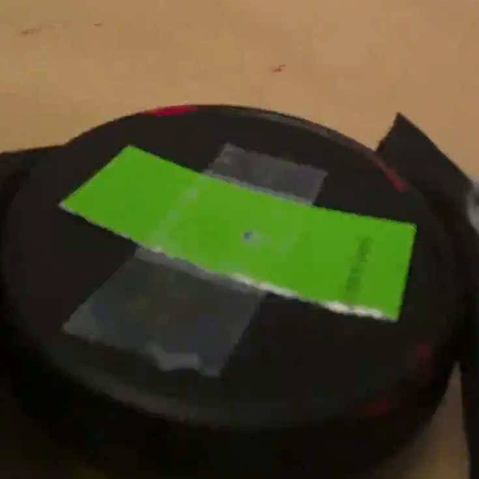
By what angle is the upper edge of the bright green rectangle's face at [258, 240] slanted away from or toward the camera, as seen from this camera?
46 degrees away
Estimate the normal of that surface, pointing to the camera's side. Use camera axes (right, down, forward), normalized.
x=0.07, y=-0.72, z=-0.69
